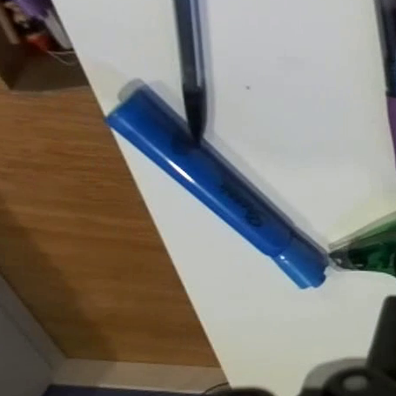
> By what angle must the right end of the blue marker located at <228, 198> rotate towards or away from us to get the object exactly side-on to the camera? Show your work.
Ends: right <323, 281>; left <120, 104>
Axis, left to right (right, down, forward): [0.72, 0.66, 0.20]
Result: Turn it towards us by 14°.
